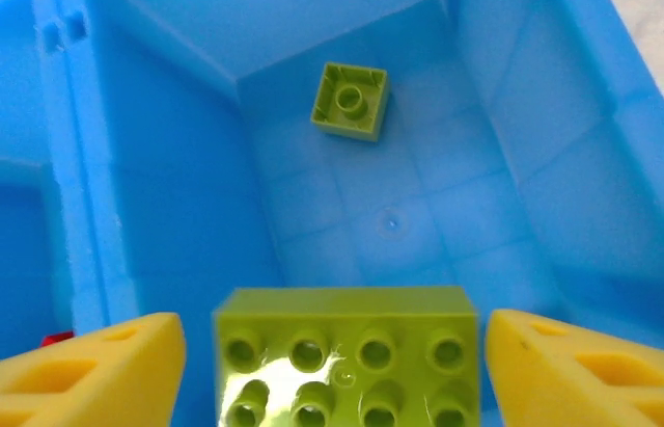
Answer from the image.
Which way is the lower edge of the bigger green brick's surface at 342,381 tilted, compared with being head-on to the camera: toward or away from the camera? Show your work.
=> Normal (right, down, forward): x=-0.08, y=0.16, z=-0.98
Result: Away
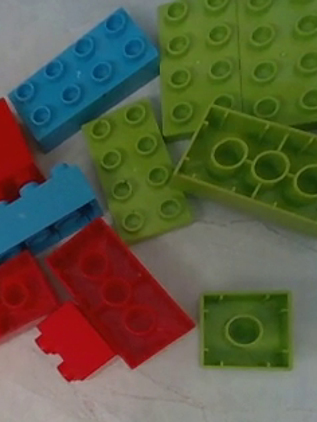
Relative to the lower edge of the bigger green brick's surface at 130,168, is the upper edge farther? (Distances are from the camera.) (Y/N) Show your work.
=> Normal (right, down, forward): x=-0.03, y=-0.28, z=-0.96
Result: Y
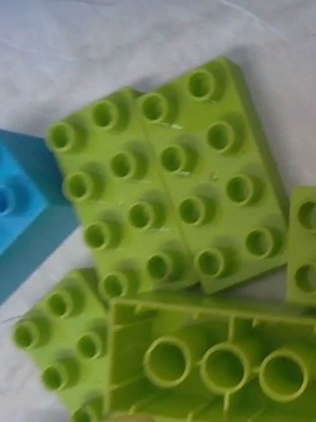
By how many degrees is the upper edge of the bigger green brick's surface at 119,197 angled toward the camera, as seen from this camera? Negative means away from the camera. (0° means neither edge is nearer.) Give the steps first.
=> Normal (right, down, forward): x=-0.59, y=-0.05, z=-0.81
Result: -5
